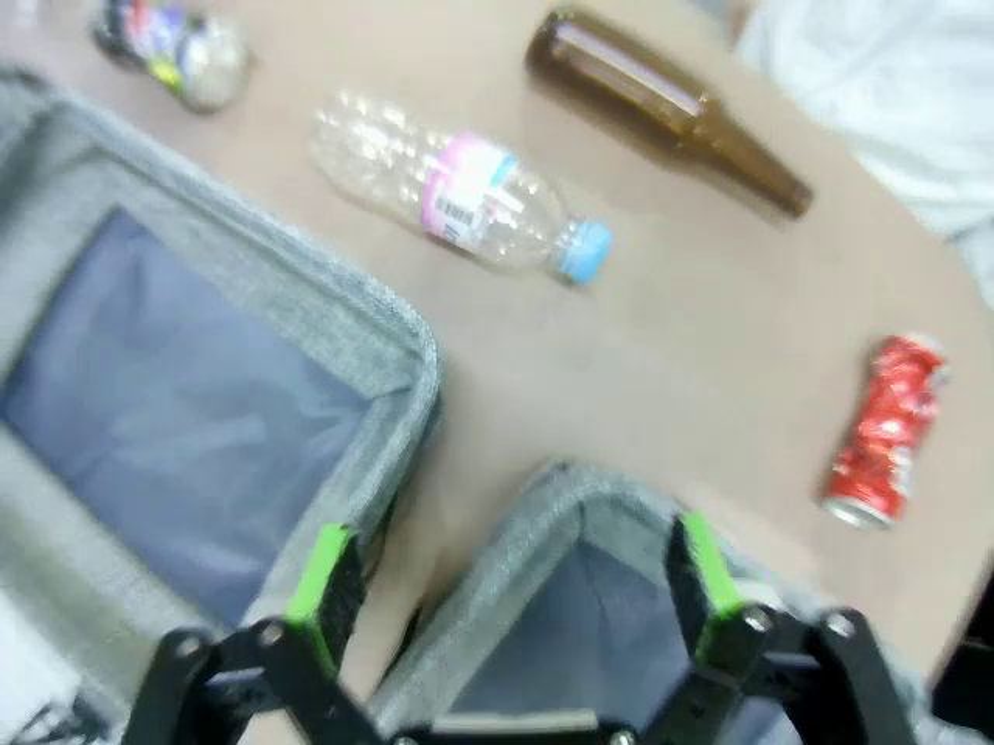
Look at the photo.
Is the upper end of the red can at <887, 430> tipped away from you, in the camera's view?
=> Yes.
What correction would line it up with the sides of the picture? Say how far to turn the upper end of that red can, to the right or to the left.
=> Turn it 20° to the left.
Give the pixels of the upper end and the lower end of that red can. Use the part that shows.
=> <918, 335> and <850, 523>
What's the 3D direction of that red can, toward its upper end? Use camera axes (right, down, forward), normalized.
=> [0.47, -0.88, 0.07]
